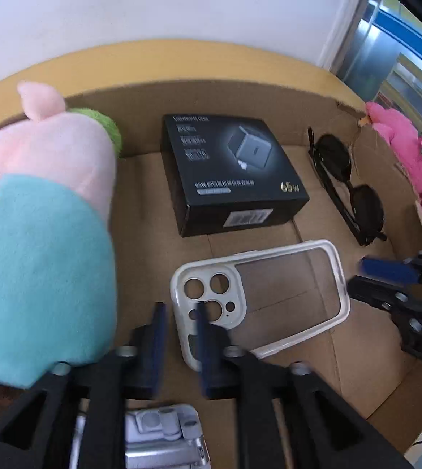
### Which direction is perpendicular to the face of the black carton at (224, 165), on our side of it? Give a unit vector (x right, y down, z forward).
x=0.25, y=-0.41, z=-0.88

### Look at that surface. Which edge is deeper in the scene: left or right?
right

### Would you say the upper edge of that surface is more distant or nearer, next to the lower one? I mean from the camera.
more distant

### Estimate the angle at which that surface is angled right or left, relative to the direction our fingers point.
8 deg right

